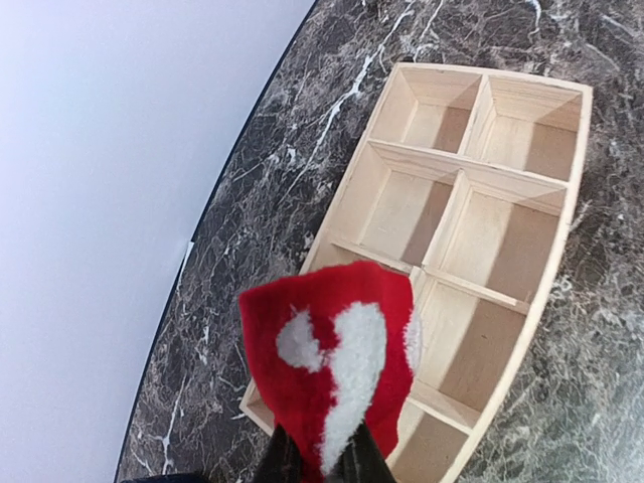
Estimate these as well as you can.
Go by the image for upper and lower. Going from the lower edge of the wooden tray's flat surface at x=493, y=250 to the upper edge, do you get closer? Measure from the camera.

No.

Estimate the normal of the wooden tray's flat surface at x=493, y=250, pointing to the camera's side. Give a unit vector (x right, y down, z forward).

(-0.52, -0.28, -0.81)

